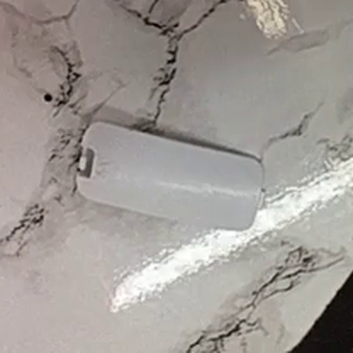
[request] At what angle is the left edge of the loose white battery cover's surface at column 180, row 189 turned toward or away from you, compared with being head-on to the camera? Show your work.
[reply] Normal (right, down, forward): [0.10, 0.36, -0.93]
Result: 7 degrees toward
